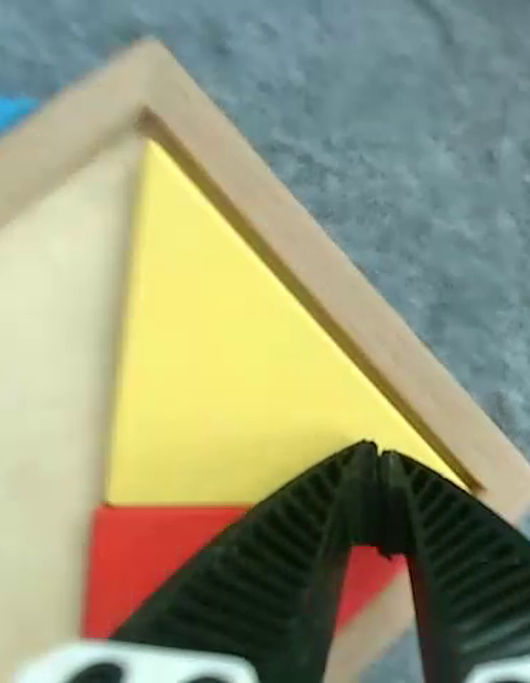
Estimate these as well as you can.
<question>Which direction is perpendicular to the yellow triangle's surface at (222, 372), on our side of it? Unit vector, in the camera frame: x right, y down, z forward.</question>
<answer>[-0.03, -0.02, -1.00]</answer>
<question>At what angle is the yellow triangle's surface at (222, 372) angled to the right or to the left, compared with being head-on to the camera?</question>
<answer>5° to the left</answer>
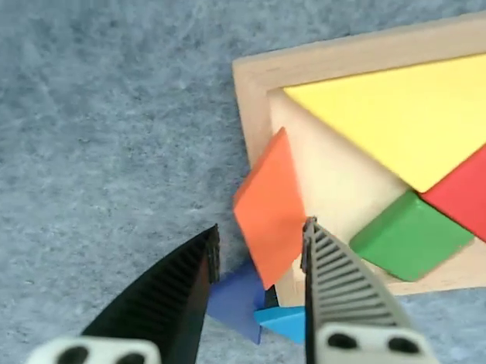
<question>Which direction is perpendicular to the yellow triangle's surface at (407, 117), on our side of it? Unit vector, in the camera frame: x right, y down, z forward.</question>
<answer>[-0.01, 0.53, -0.85]</answer>
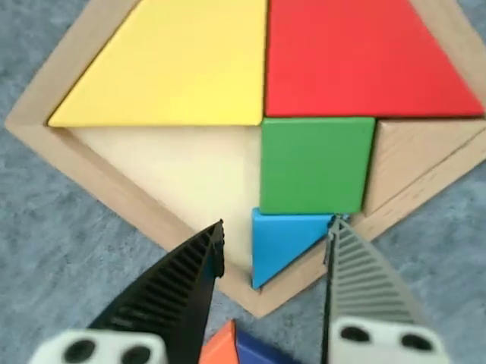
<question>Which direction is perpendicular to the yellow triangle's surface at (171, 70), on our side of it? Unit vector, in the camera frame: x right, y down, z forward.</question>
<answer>[-0.03, 0.37, -0.93]</answer>
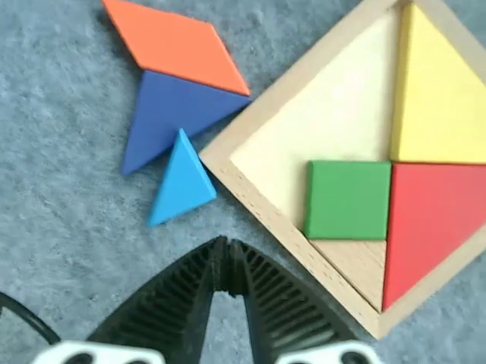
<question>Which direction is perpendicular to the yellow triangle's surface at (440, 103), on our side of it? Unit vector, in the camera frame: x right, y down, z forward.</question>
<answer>[0.01, 0.07, -1.00]</answer>
